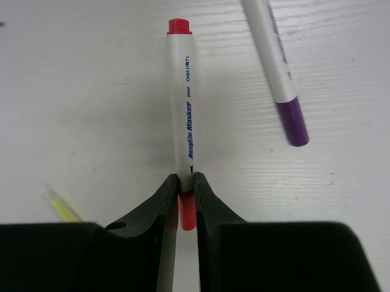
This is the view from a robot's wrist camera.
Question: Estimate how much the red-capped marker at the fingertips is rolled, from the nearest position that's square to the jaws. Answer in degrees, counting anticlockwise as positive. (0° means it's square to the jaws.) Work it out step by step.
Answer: Ends: upper 179,18; lower 187,230
Axis, lower to upper (right, down, forward): (-0.03, -0.96, -0.26)
Fingers: (0.00, -0.76, 0.65)
Result: 1

